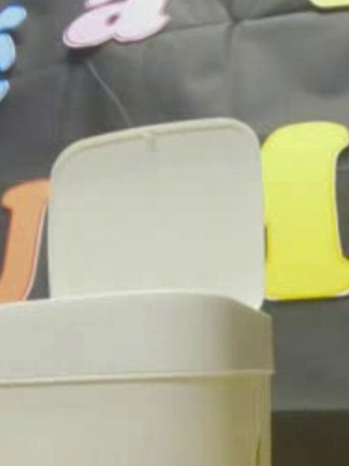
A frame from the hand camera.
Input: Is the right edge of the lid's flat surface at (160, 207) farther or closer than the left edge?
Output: Closer.
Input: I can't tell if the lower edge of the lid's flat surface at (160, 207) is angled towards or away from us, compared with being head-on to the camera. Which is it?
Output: Towards us.
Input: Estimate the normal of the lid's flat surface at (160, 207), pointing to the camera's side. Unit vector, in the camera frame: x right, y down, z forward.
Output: x=-0.33, y=-0.13, z=-0.94
